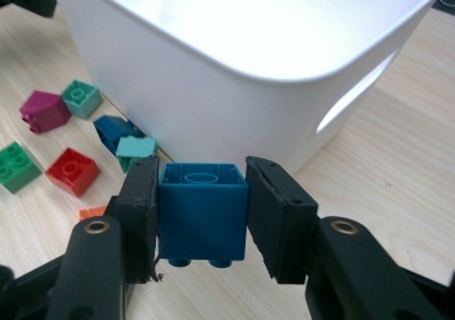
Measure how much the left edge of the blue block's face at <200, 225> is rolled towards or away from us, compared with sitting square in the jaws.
2° away
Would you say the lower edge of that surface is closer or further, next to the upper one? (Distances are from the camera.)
Further
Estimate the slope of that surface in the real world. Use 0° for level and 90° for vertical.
45°
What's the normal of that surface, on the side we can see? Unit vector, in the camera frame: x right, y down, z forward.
(0.14, 0.20, -0.97)
